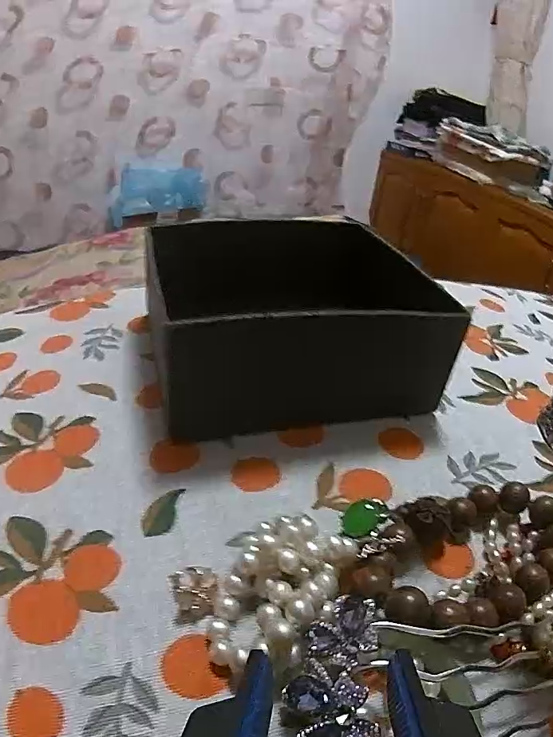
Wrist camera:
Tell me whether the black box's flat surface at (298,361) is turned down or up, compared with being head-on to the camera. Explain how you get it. Normal (right, down, forward): [0.27, 0.56, -0.78]
Result: Down.
